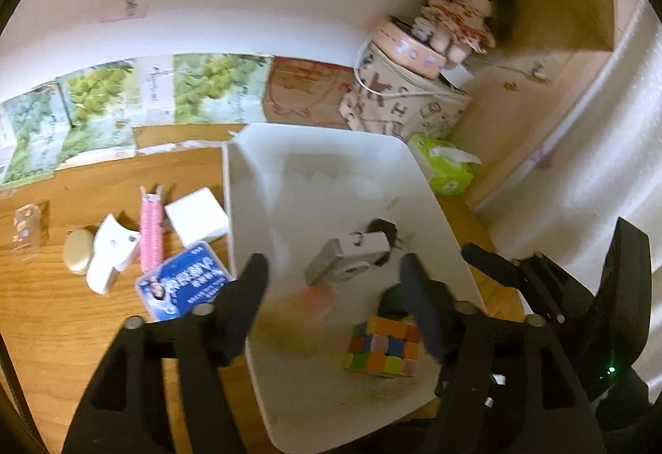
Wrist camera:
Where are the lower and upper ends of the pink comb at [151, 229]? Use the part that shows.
[152, 274] and [153, 185]
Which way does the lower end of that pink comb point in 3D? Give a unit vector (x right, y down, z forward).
[0.31, 0.88, -0.36]
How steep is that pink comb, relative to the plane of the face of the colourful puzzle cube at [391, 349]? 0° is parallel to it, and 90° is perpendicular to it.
2 degrees.
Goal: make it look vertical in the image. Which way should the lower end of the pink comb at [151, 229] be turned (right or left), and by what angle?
Turn it 1 degree right.
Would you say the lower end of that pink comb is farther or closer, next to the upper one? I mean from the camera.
Closer.
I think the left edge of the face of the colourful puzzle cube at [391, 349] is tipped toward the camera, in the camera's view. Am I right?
Yes.
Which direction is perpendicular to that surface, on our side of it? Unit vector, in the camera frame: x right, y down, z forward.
[0.34, -0.49, -0.80]
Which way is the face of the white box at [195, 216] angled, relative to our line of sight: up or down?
Up.
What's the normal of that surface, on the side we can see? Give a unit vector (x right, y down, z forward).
[0.35, -0.47, -0.81]
